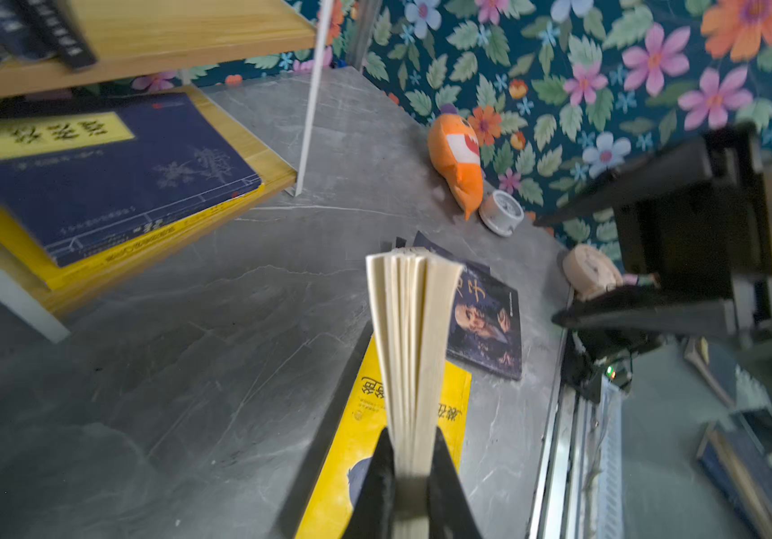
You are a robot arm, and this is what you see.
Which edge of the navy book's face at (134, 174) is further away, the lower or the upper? Upper.
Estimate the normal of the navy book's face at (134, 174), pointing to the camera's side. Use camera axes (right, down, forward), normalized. [0.48, -0.48, -0.73]
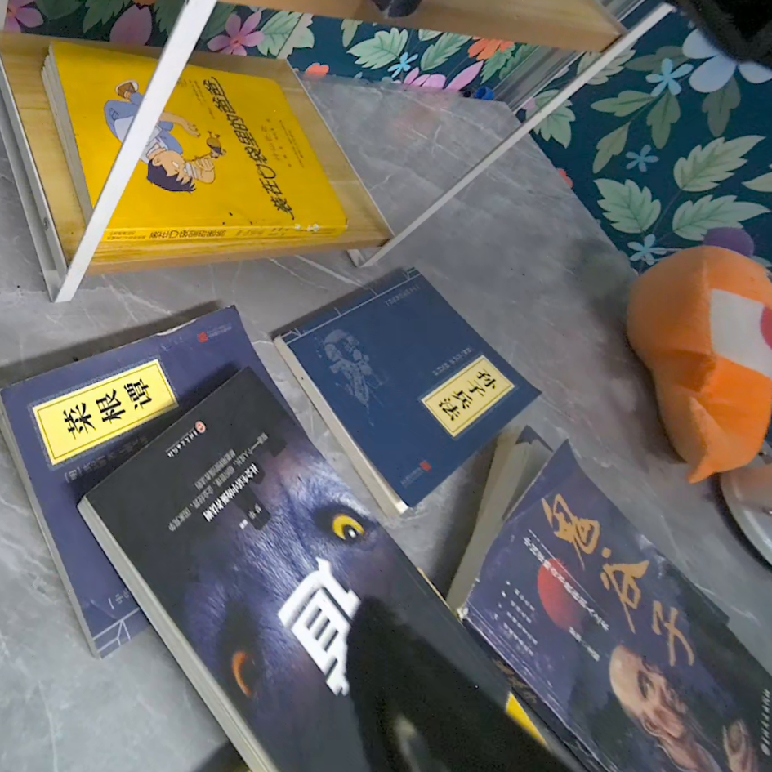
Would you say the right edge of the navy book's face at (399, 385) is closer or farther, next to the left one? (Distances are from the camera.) Farther.
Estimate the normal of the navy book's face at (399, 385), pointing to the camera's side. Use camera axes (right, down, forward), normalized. [0.61, -0.48, -0.63]
